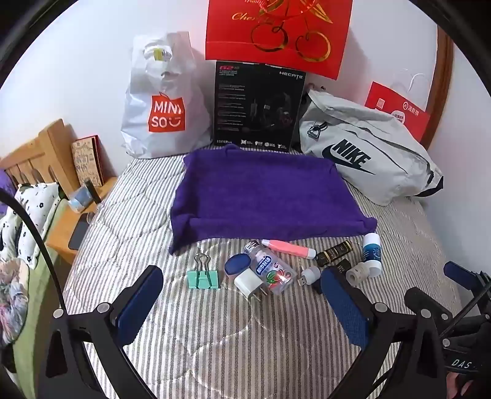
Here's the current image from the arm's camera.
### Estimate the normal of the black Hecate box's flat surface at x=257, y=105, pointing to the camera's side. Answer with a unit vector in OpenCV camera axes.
(-0.01, 0.70, -0.71)

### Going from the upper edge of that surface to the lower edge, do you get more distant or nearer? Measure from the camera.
More distant

